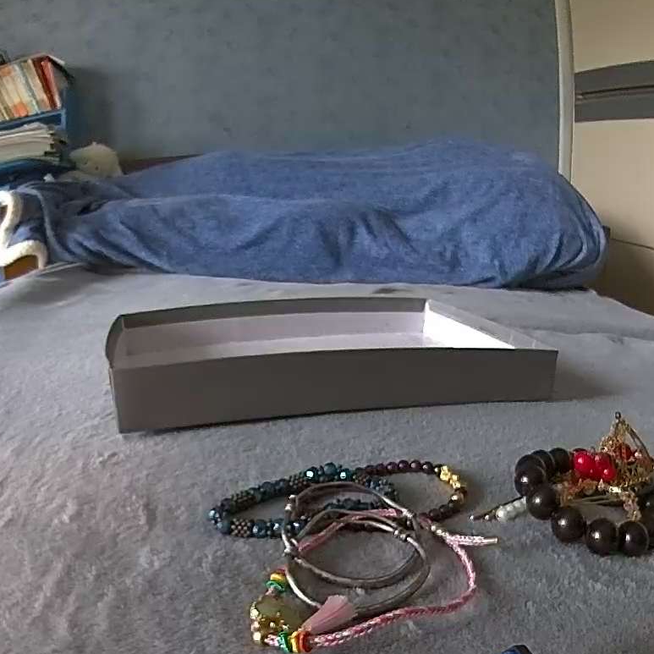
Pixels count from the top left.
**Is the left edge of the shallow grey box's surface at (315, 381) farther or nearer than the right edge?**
Nearer

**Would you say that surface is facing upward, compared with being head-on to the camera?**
No

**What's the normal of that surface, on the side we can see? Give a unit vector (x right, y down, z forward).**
[0.34, 0.25, -0.91]

